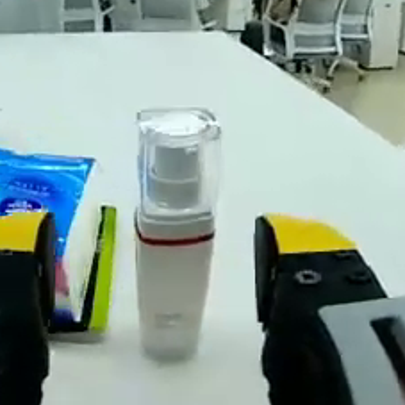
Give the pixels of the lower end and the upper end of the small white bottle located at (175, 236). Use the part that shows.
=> (166, 359) and (180, 109)
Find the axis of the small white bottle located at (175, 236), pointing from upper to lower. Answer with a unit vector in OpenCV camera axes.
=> (-0.06, 0.85, 0.52)
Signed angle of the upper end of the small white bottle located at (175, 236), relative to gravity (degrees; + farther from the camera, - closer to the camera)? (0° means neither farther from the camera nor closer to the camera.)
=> 4
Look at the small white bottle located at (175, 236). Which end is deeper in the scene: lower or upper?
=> Lower.
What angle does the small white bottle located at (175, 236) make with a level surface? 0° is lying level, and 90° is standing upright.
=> 86 deg.
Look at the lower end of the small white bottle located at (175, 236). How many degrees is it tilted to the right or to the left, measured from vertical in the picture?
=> Left by 3 deg.
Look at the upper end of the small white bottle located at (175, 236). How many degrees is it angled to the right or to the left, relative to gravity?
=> 0 deg.
